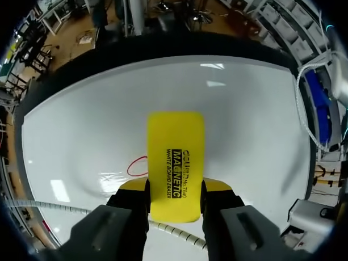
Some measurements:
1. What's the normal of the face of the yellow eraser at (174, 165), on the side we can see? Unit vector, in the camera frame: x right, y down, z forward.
[-0.02, -0.08, -1.00]
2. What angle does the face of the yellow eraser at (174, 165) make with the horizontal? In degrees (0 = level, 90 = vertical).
7°
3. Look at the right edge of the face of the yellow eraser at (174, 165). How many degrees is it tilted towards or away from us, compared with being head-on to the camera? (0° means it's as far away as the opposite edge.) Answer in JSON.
{"direction": "towards", "degrees": 1}
